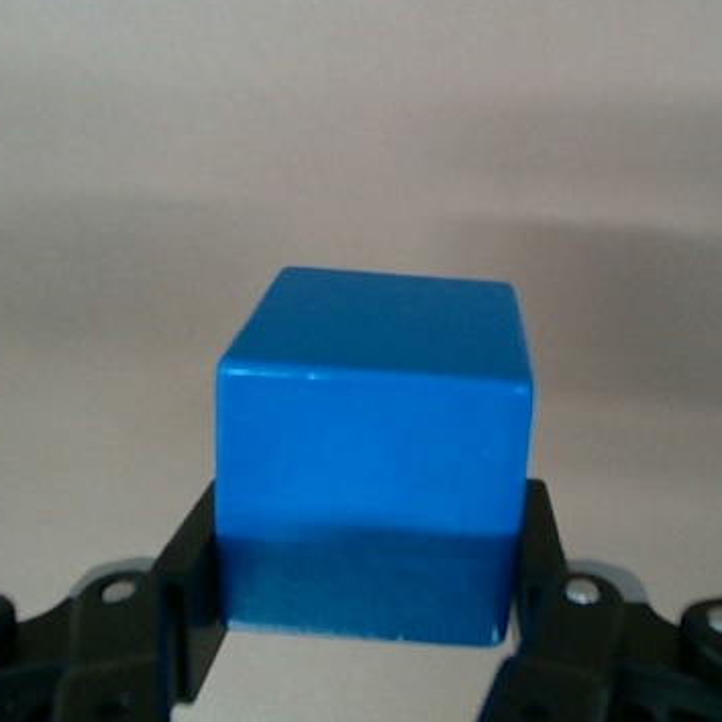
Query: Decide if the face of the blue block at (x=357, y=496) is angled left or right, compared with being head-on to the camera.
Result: left
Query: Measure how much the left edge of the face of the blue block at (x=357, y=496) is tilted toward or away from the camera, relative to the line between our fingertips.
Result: away by 4°
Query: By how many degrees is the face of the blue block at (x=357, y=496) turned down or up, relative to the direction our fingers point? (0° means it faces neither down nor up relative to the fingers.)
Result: down by 3°
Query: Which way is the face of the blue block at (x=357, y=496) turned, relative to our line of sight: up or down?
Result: down
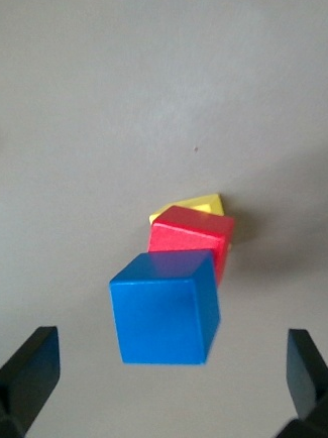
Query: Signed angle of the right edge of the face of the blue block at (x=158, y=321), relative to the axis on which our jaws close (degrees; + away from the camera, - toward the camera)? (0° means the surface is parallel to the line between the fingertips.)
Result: -13
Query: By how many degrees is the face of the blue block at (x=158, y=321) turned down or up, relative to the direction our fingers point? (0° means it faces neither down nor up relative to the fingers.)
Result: down by 6°
